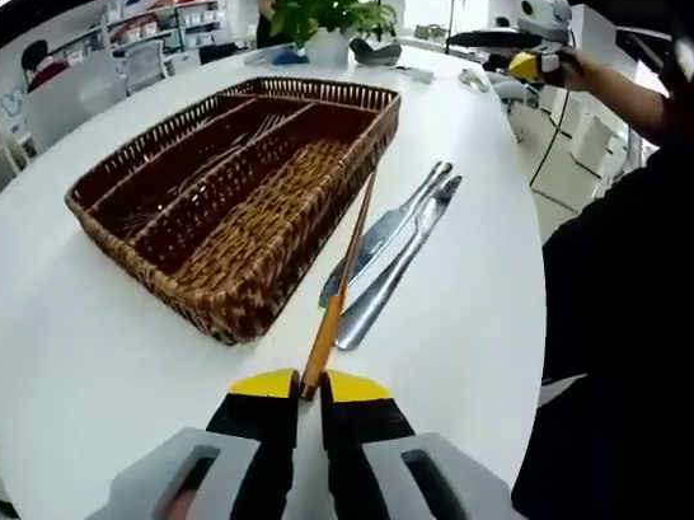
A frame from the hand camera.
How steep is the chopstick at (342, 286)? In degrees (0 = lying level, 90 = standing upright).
3°.

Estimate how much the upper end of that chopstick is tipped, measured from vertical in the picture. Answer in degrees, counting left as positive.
-17

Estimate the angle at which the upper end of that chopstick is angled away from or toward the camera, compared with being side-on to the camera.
Away by 44°.

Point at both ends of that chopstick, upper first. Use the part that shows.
(374, 170) and (304, 399)

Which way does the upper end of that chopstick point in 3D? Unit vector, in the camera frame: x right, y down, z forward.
[0.22, -0.72, 0.65]

